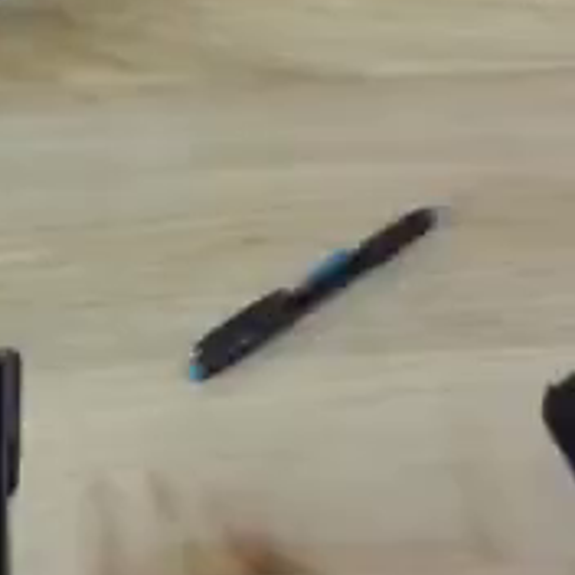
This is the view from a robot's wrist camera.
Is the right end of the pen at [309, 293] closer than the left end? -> No
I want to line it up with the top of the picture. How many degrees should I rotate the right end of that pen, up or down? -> Turn it down by 32 deg
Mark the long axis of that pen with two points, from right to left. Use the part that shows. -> [438, 212] and [186, 369]
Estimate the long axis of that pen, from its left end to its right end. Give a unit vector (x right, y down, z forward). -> (0.78, -0.49, 0.39)
